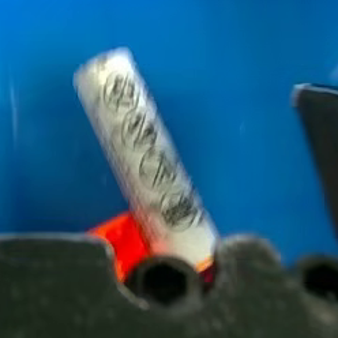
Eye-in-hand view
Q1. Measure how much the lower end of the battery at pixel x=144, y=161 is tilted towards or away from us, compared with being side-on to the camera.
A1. 4° towards us.

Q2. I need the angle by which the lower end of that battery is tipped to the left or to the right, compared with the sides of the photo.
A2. 26° to the right.

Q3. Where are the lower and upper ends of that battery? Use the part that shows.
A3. x=198, y=272 and x=94, y=57

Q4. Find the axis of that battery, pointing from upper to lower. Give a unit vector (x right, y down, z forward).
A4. [0.44, 0.90, -0.03]

